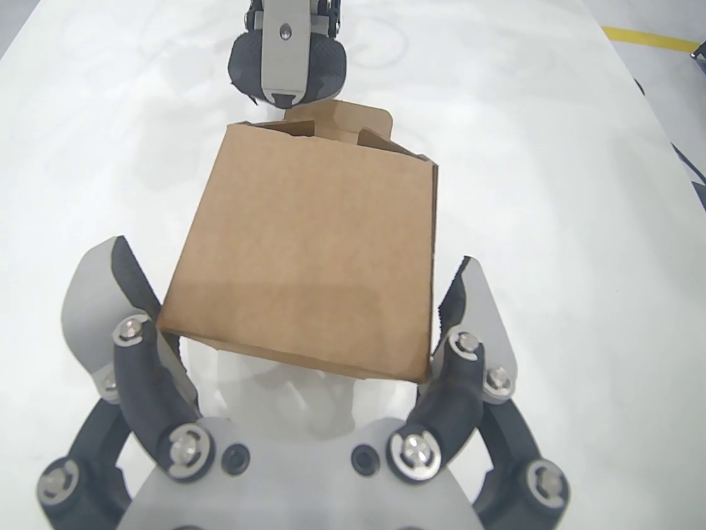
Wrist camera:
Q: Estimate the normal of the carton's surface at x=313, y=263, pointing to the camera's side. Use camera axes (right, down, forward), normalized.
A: [0.19, -0.32, -0.93]
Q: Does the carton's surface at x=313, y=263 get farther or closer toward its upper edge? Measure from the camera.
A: Farther.
